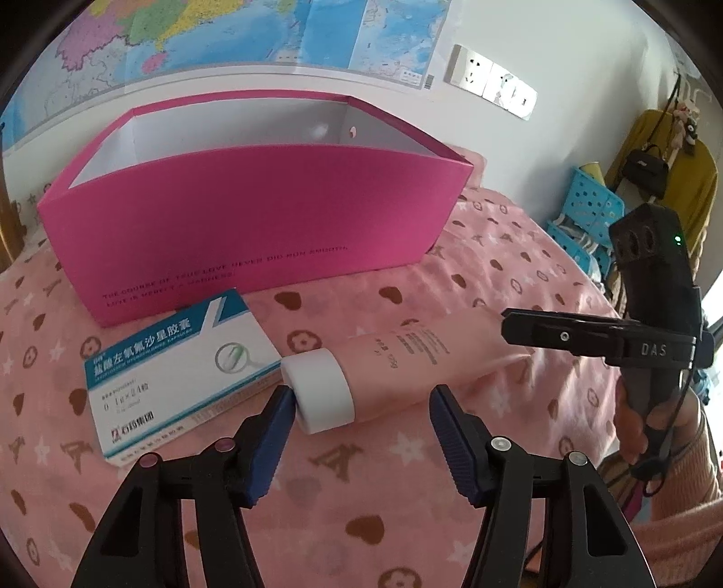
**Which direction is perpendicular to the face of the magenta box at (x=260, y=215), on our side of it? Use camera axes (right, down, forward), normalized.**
x=0.43, y=0.73, z=-0.54

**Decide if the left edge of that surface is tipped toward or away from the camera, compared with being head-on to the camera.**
Toward.

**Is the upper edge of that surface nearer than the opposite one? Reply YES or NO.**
YES

